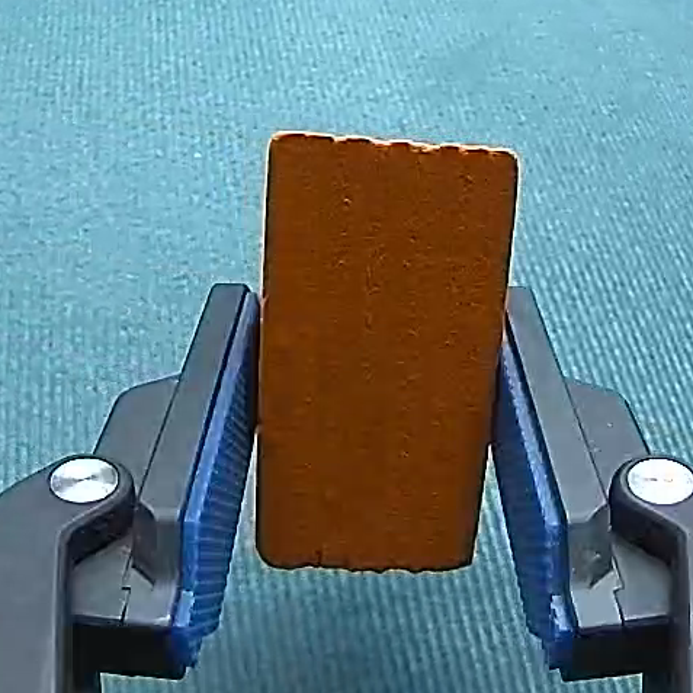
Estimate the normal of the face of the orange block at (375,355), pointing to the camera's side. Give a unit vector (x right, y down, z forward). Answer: [0.00, 0.33, -0.94]
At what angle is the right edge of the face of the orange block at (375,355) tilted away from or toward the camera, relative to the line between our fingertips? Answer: 0 degrees
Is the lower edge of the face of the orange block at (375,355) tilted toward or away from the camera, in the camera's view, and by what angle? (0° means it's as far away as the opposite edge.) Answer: 20 degrees away from the camera
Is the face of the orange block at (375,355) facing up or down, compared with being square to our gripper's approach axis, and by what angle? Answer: 13 degrees up
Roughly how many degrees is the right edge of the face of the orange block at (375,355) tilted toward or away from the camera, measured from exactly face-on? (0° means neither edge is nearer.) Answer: 2 degrees away from the camera
